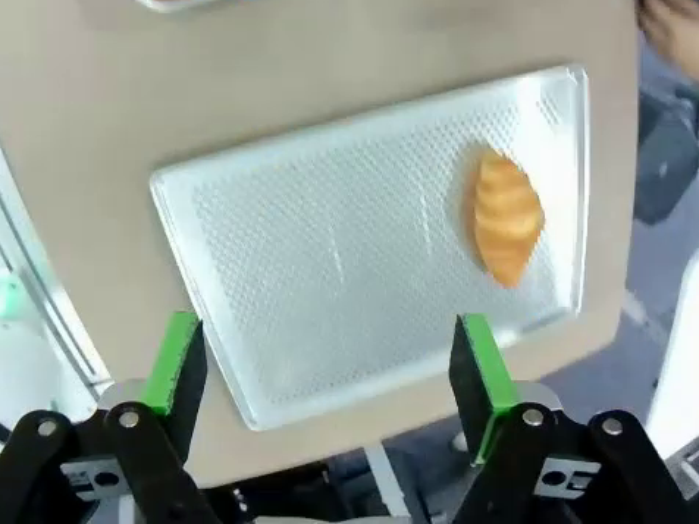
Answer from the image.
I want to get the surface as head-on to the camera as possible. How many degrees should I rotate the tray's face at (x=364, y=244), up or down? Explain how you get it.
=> Normal (right, down, forward): (0.26, 0.49, -0.83)
Result: Turn it 29 deg up.
